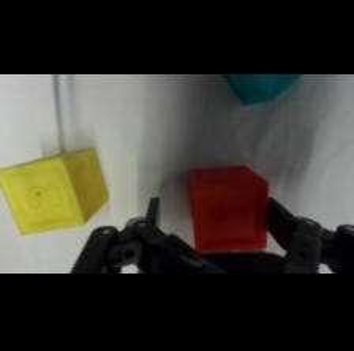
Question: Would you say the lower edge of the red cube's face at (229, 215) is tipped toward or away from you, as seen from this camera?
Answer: Away

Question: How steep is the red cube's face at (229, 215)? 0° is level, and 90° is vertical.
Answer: 2 degrees

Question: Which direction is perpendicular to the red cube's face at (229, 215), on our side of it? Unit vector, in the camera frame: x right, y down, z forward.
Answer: x=-0.04, y=0.23, z=-0.97

